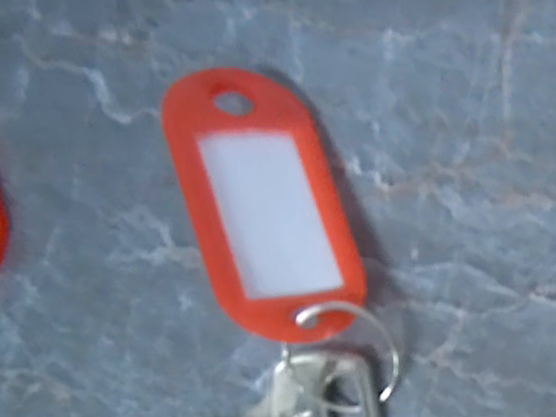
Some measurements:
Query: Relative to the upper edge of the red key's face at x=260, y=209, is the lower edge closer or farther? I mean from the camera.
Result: closer
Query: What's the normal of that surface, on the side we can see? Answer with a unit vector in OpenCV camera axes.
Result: x=-0.11, y=-0.60, z=-0.79
